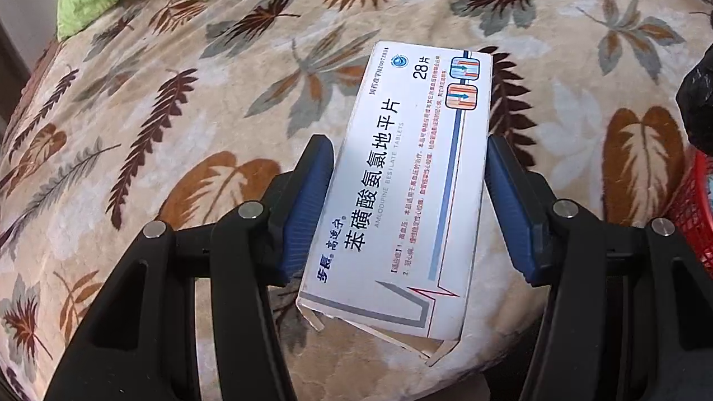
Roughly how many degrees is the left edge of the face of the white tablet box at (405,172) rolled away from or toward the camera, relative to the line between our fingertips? Away by 4°.
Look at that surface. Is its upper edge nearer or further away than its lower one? Further away.
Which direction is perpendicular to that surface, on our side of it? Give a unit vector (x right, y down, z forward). [-0.19, -0.29, -0.94]
